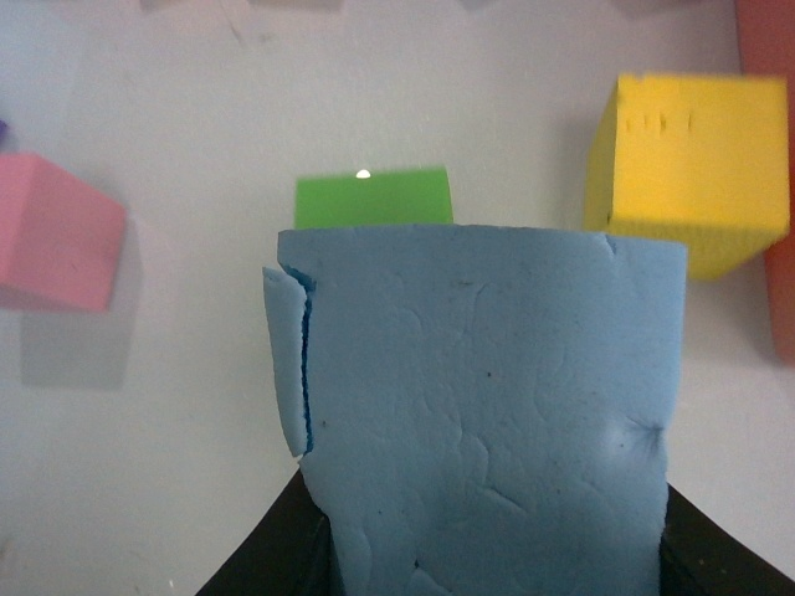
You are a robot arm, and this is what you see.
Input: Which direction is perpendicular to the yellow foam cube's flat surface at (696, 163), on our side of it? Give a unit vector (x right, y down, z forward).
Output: x=-0.16, y=-0.24, z=-0.96
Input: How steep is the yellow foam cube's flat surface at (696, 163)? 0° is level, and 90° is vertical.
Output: 1 degree
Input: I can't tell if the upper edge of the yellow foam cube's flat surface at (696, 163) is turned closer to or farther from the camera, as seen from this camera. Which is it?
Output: Farther
